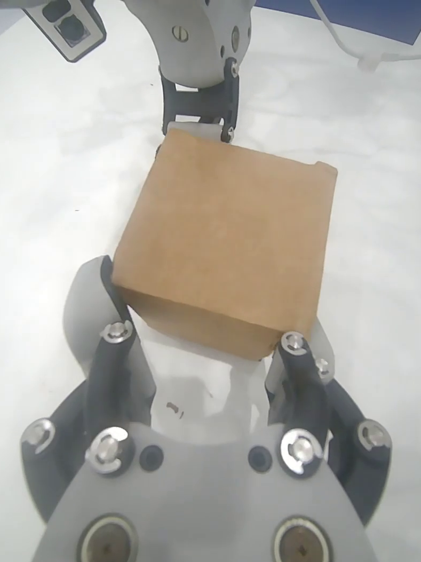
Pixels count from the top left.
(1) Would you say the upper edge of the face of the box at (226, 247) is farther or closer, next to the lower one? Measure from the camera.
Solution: farther
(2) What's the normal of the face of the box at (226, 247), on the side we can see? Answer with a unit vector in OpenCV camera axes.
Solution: [0.01, -0.30, -0.95]
